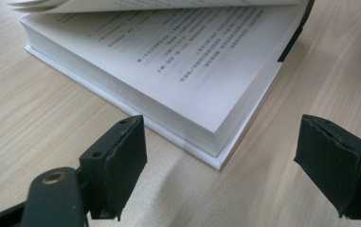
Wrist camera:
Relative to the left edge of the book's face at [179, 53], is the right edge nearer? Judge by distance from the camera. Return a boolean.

True

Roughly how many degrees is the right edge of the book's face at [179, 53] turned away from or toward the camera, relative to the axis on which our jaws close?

Toward the camera by 1°

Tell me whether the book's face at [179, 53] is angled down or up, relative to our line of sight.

Up

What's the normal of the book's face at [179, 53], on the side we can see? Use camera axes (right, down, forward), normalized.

[-0.11, -0.50, -0.86]

